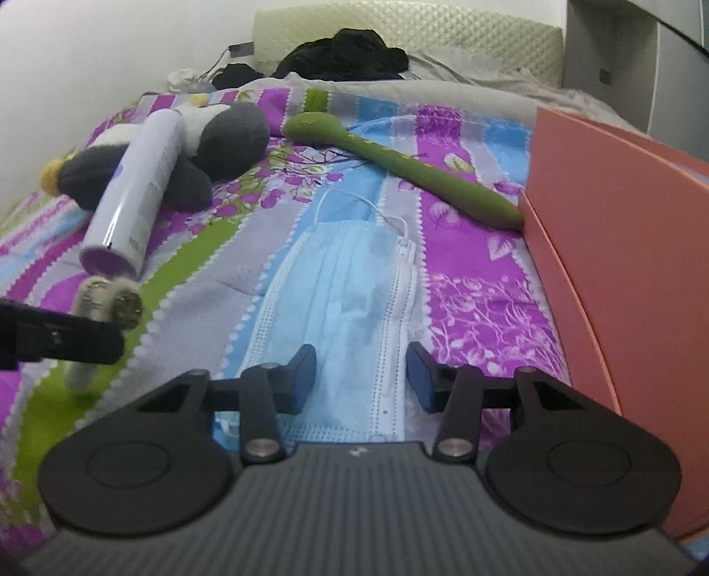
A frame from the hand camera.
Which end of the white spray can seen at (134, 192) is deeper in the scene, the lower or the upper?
Upper.
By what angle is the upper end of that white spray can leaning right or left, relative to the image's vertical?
23° right.
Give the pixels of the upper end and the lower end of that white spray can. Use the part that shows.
(175, 110) and (103, 278)
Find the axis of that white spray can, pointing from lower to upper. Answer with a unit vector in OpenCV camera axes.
[-0.12, -0.87, 0.49]
